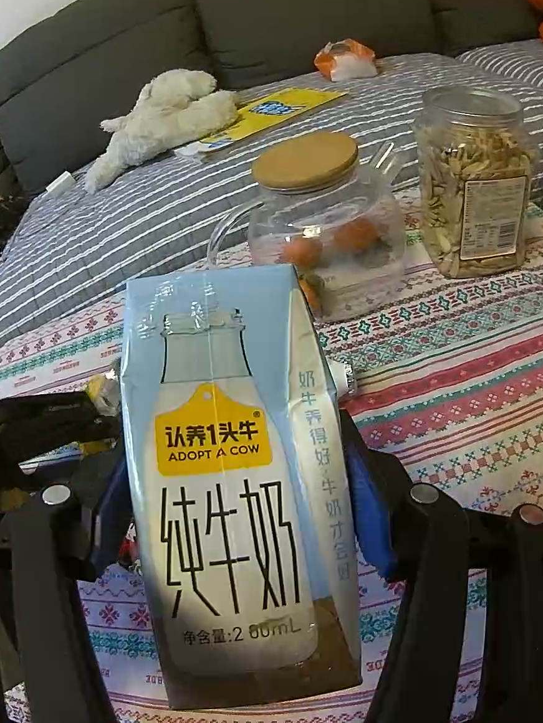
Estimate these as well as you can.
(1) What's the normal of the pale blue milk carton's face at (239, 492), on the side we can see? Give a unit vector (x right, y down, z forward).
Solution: x=0.15, y=-0.37, z=-0.92
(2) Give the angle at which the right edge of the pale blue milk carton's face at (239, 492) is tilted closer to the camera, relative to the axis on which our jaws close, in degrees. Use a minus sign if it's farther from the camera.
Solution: -5
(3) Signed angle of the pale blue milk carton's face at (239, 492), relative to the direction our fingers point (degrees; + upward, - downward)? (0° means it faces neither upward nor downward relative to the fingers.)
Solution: 42
